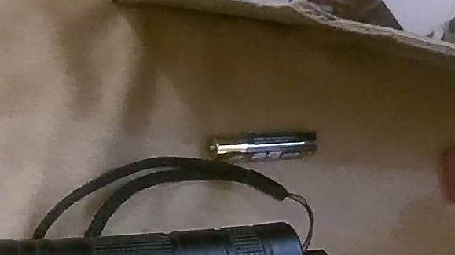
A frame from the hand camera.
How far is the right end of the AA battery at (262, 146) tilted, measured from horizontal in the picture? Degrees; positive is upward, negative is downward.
3
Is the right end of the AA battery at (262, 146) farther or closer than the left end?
Farther
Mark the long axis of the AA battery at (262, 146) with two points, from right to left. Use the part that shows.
(318, 143) and (207, 149)
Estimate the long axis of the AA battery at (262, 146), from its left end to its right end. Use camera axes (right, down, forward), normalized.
x=0.94, y=-0.04, z=0.33
